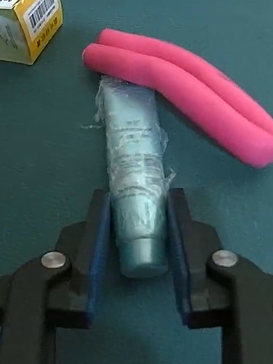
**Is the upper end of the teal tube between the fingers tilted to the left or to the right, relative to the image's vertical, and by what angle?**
6° to the left.

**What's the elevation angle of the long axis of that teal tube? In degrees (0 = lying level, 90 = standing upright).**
4°.

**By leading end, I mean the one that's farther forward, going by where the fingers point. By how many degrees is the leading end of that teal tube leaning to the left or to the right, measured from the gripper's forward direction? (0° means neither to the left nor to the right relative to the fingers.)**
7° to the left.

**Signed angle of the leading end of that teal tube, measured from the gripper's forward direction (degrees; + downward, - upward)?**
-35

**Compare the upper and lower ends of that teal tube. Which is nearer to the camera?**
The lower end.

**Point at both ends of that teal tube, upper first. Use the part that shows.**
(124, 73) and (147, 278)

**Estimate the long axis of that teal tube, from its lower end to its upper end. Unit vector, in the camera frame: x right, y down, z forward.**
[-0.10, -0.87, 0.48]

